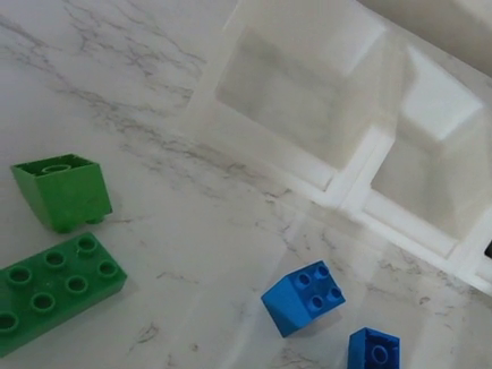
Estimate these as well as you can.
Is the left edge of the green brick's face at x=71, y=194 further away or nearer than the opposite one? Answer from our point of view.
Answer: Nearer
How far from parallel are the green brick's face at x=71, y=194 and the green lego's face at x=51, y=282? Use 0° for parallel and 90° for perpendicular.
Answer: 47°
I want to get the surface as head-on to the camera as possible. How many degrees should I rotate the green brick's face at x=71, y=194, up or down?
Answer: Turn it 14° up
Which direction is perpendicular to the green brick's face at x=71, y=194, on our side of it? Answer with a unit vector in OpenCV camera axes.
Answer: (0.63, 0.22, -0.74)
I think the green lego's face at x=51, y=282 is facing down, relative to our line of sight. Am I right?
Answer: No
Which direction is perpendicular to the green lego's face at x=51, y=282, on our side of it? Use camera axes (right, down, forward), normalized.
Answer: (0.40, -0.54, -0.74)
